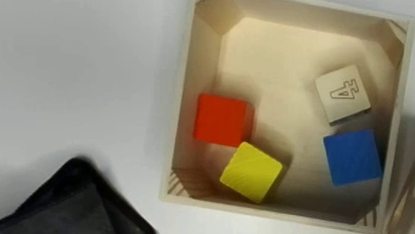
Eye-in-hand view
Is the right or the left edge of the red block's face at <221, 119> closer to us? the right edge
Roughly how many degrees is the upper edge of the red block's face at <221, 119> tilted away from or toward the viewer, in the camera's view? 3° away from the viewer
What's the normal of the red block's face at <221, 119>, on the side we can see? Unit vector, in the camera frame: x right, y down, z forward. [-0.26, -0.06, -0.96]
